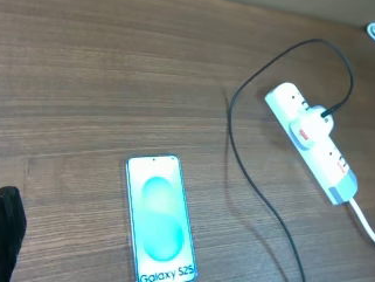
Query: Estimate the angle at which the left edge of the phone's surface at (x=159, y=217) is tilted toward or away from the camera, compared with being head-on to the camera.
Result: Toward by 21 degrees.
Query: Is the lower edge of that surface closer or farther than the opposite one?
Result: Closer.
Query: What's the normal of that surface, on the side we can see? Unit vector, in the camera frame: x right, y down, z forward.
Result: [0.42, -0.30, -0.86]
